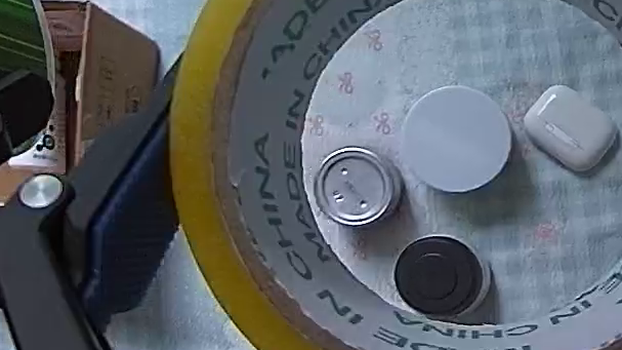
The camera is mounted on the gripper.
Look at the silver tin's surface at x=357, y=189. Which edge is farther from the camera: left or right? left
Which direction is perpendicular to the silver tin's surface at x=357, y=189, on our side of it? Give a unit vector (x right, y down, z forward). [-0.28, -0.01, -0.96]
